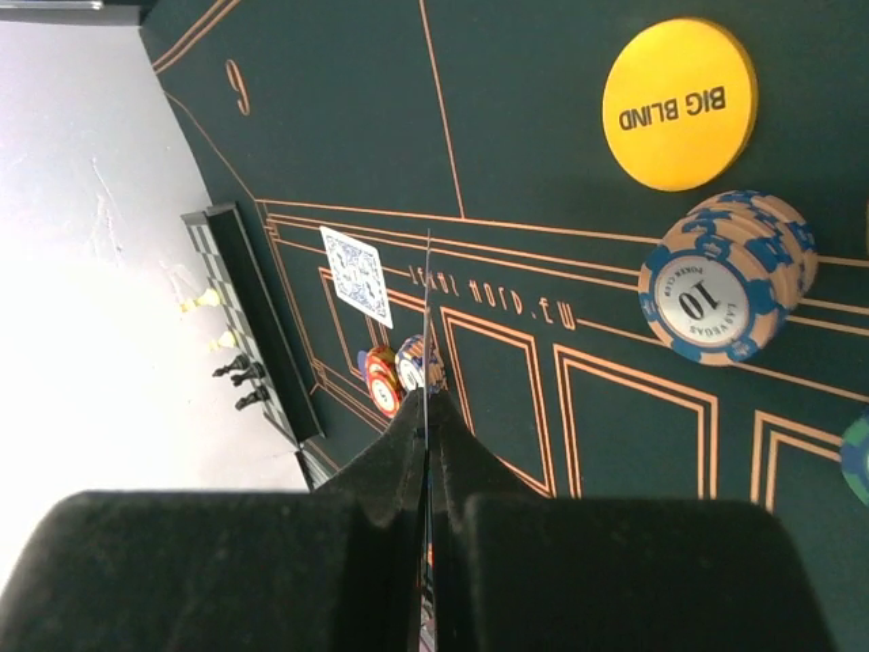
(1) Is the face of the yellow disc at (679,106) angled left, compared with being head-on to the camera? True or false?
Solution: True
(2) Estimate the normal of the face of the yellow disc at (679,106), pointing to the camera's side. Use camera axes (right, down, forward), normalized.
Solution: (-0.81, 0.36, -0.46)
